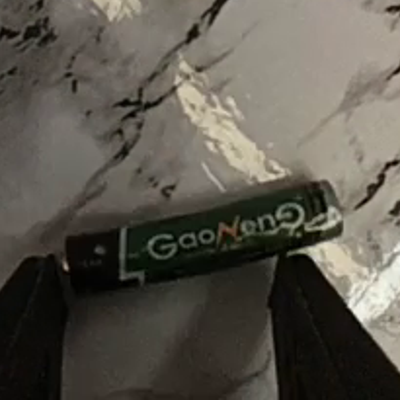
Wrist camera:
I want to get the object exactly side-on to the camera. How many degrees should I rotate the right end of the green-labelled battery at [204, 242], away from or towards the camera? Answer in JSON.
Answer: {"turn": "towards", "degrees": 3}
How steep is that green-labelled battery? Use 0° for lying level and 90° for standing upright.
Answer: 0 degrees.
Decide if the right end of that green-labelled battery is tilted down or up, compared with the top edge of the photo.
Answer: Up.
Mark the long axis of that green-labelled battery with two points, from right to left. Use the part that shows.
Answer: [338, 205] and [67, 272]
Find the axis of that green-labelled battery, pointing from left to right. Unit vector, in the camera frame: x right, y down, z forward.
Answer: (0.97, -0.24, 0.06)
